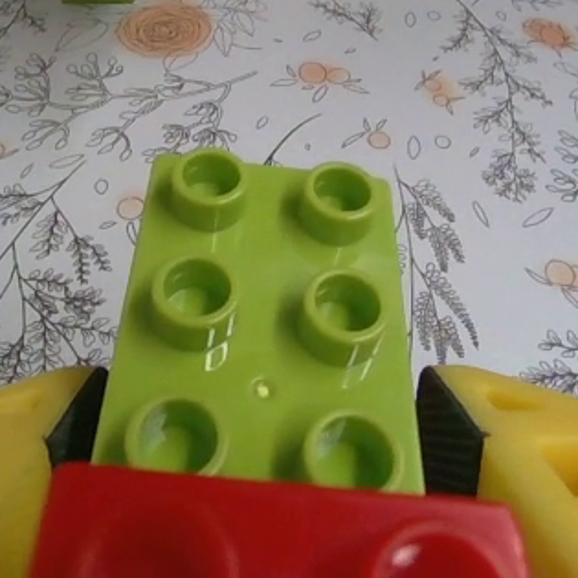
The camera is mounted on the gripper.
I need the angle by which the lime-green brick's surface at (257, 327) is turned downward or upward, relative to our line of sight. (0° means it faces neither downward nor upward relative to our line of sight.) up by 30°
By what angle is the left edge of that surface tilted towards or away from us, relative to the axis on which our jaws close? towards by 4°
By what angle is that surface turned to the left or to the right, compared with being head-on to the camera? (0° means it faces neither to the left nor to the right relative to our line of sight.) right by 3°
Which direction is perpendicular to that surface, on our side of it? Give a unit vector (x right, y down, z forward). [0.08, -0.54, -0.83]
